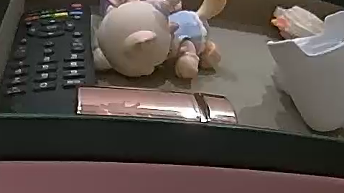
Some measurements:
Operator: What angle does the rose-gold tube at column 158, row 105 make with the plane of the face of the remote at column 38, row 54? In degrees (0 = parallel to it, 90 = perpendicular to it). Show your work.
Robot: Ends: right column 238, row 112; left column 78, row 100
Axis, left to right (right, down, forward): x=0.97, y=0.07, z=0.21
Other normal: x=0.01, y=-0.86, z=-0.51
Result: 9 deg.
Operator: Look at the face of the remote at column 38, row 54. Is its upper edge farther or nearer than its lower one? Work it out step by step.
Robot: Normal (right, down, forward): x=0.01, y=-0.86, z=-0.51
Result: Farther.
